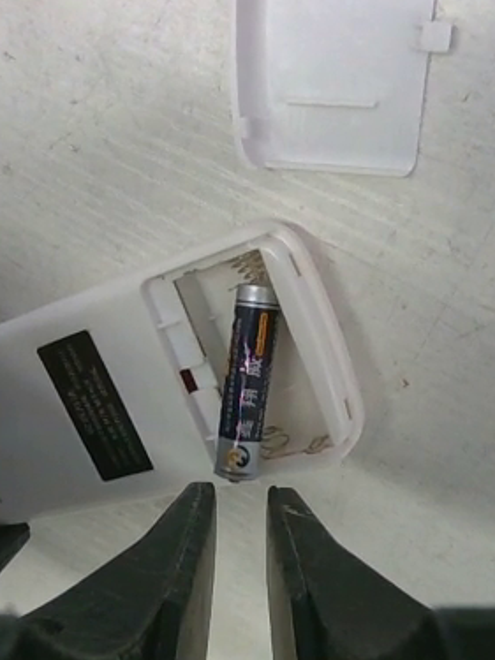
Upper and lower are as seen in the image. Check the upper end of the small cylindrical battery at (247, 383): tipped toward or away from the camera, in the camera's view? toward
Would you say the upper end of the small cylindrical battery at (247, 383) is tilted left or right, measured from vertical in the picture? right
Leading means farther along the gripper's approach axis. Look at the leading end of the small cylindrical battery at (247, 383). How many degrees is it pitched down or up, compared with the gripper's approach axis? up by 60 deg
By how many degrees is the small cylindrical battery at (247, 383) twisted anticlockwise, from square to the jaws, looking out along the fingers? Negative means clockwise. -9
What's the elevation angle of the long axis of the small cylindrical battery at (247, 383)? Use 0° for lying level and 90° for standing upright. 12 deg
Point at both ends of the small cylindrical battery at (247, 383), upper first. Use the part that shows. (261, 285) and (232, 481)
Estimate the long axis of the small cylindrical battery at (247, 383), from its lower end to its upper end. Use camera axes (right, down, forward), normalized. x=0.14, y=-0.97, z=-0.22
